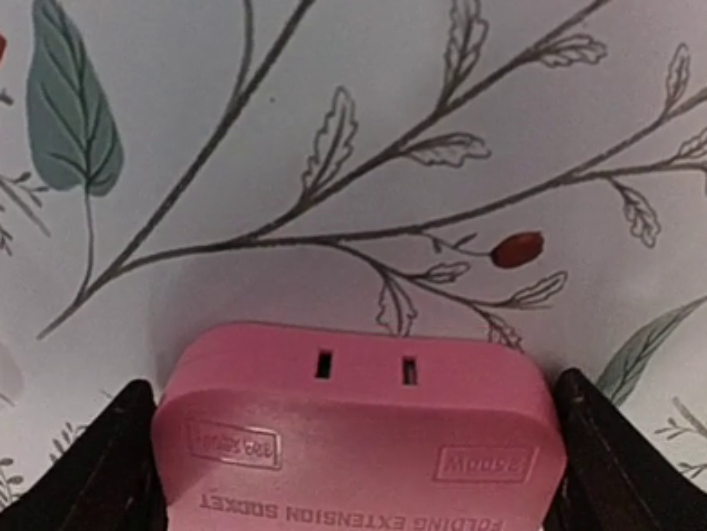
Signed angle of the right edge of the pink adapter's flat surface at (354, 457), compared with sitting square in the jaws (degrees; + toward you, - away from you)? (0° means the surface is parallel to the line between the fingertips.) 2
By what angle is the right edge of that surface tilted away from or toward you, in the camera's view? toward by 2 deg
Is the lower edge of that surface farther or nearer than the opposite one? farther
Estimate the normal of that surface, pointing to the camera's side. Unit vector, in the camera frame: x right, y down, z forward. (-0.02, 0.38, -0.92)
